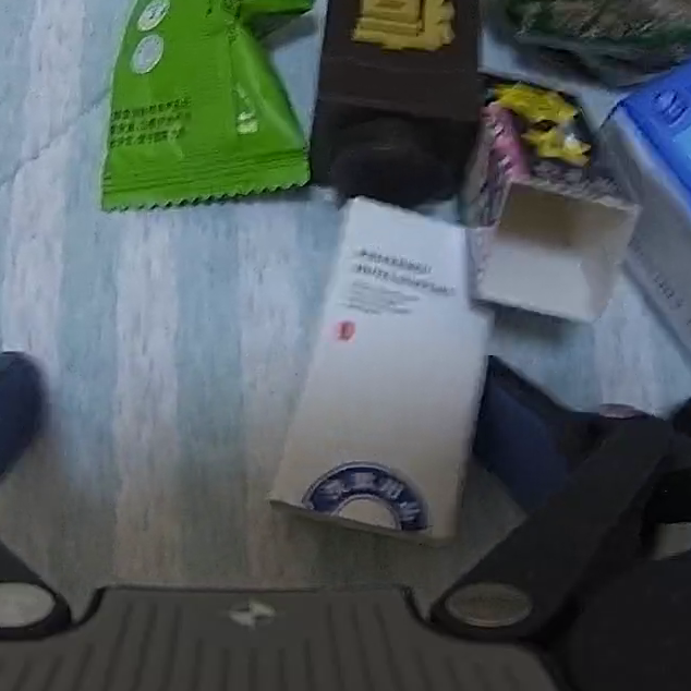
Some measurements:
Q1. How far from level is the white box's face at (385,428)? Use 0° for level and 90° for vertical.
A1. 12 deg

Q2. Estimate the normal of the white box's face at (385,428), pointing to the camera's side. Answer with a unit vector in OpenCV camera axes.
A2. x=-0.03, y=-0.17, z=-0.99

